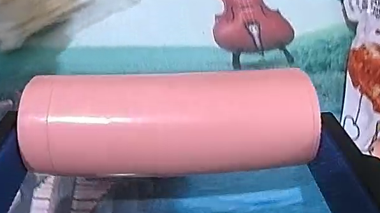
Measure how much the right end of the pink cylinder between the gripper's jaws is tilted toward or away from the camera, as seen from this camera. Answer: 0 degrees
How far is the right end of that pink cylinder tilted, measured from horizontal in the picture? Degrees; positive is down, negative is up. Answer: -2
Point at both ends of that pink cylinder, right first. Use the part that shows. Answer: (320, 114) and (17, 125)
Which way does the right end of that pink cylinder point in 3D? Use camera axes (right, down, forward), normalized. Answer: (1.00, -0.04, 0.05)
